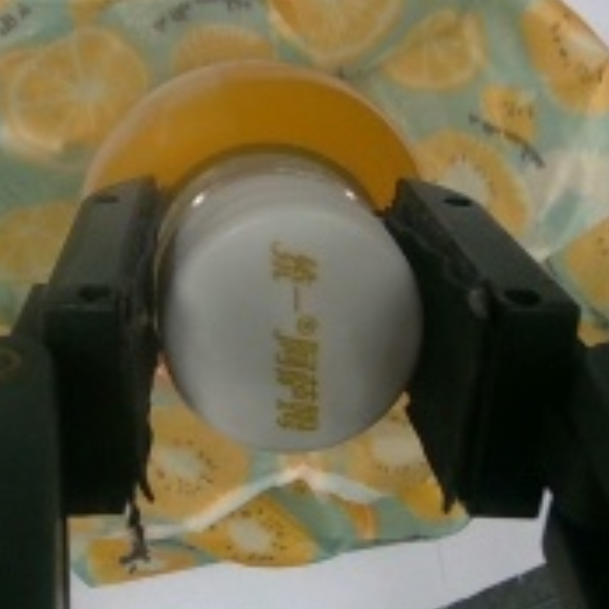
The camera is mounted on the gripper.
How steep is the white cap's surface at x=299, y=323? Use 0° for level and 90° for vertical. 9°
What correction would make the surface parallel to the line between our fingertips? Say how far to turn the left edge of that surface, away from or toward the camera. Turn it away from the camera by 1°
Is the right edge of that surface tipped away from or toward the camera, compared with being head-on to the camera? Away
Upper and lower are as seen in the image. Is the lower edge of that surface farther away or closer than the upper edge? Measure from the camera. Farther away
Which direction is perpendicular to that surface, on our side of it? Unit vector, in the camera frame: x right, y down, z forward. (0.16, 0.30, -0.94)
